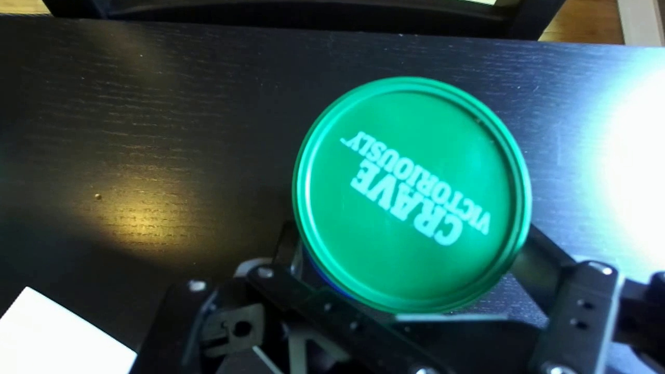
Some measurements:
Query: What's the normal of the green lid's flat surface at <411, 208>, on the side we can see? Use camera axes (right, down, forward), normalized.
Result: (0.00, -0.20, -0.98)
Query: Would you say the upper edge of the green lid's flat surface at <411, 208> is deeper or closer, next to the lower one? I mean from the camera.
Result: Deeper.
